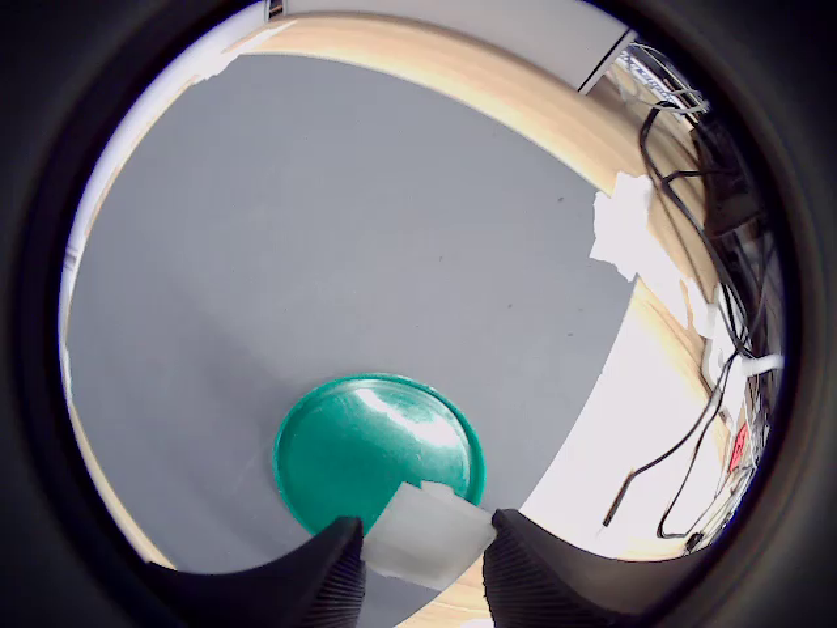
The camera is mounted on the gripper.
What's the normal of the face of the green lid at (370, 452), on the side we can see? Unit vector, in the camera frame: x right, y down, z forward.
[0.09, -0.14, -0.99]
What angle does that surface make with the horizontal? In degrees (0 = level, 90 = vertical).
1 deg
